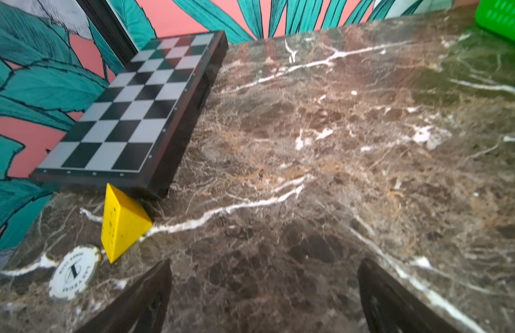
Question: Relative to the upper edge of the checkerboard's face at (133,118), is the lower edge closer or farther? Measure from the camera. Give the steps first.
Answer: Normal (right, down, forward): [-0.16, -0.55, -0.82]
Result: Closer

